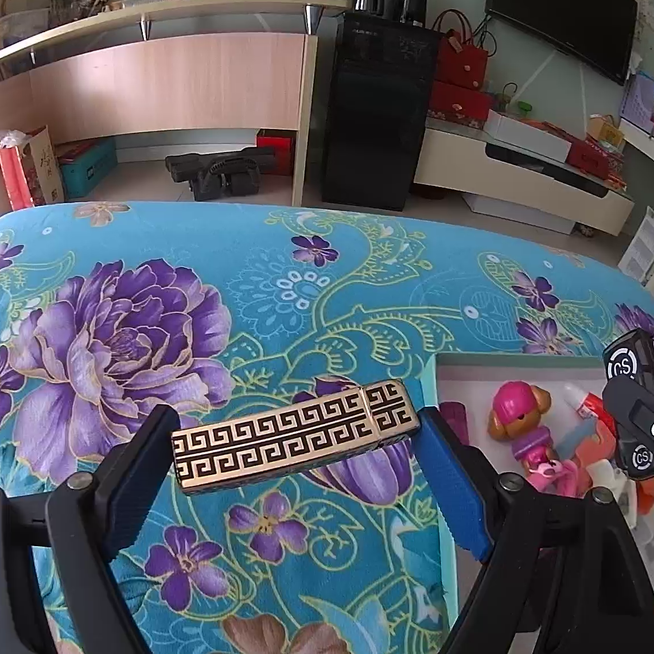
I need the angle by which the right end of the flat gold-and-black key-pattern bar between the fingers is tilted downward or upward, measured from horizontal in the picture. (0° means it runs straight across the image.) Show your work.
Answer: Ends: right (411, 398); left (173, 468)
Result: 16 deg up
